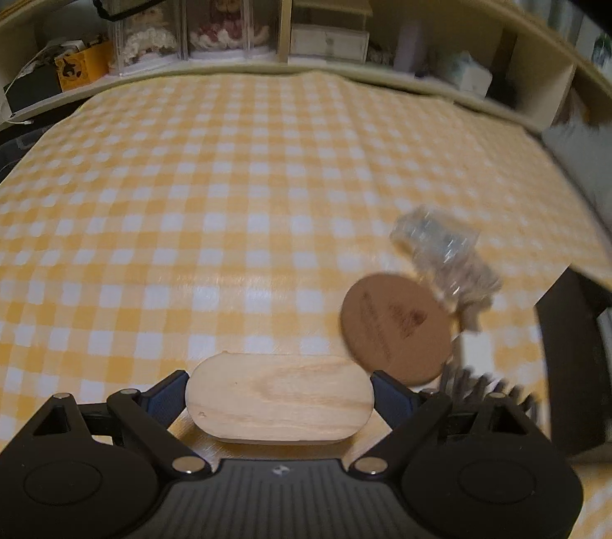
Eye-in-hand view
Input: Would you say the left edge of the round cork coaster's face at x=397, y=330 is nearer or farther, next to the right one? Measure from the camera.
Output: Nearer.
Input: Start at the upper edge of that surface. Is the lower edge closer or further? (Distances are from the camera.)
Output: Closer.
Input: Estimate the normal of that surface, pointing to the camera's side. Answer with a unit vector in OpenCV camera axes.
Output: x=0.16, y=-0.60, z=-0.78
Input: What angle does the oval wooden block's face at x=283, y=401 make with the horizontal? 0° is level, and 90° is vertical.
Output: 9°.
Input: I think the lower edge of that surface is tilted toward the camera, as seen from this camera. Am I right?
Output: Yes.
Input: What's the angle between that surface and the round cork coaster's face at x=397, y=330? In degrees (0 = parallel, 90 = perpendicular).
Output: 8°.
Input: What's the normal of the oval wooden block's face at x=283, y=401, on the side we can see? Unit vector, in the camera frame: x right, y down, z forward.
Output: x=0.08, y=-0.68, z=-0.73
